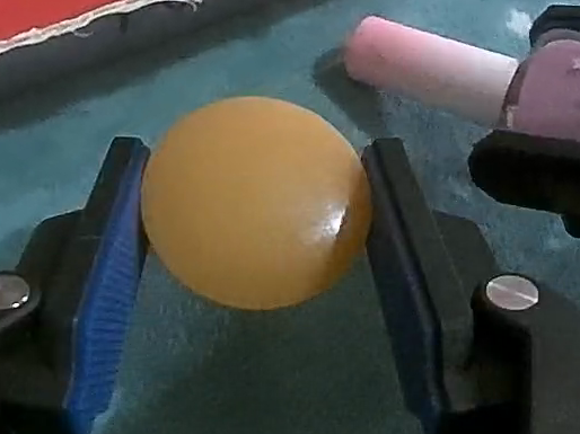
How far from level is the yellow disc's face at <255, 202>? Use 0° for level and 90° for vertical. 7°
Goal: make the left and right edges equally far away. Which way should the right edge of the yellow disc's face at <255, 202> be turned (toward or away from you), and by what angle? turn it toward me by 8°
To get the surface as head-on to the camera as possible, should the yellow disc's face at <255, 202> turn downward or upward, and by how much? turn it down by 15°
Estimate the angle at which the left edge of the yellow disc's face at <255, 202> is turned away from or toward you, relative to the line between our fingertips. toward by 6°
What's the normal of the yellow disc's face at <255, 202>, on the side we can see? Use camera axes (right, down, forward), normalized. x=0.17, y=-0.23, z=-0.96
